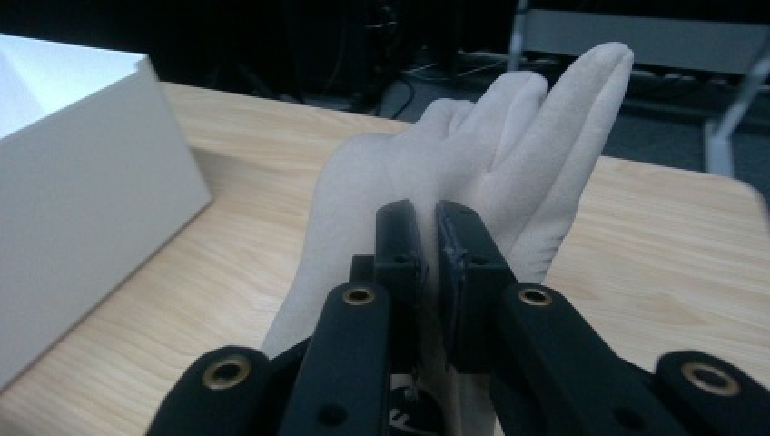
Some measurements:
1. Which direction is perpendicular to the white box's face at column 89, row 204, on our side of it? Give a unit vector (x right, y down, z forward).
x=0.91, y=0.25, z=-0.32
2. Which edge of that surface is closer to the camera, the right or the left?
the left edge
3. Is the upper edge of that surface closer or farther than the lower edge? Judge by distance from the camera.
closer
